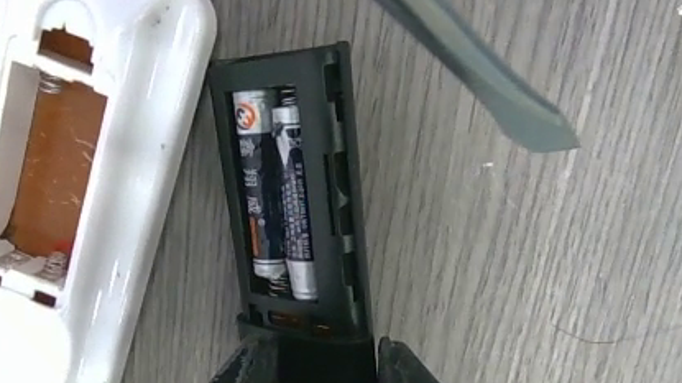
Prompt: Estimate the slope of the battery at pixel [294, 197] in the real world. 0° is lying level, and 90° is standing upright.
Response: 3°

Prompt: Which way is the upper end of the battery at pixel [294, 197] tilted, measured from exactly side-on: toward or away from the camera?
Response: toward

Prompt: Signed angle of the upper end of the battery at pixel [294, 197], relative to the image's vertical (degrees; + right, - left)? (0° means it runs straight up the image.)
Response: -5

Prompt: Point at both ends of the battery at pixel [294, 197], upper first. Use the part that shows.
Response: [284, 89] and [303, 301]

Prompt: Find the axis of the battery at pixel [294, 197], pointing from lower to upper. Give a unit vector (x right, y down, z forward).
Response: [-0.06, -0.98, -0.21]

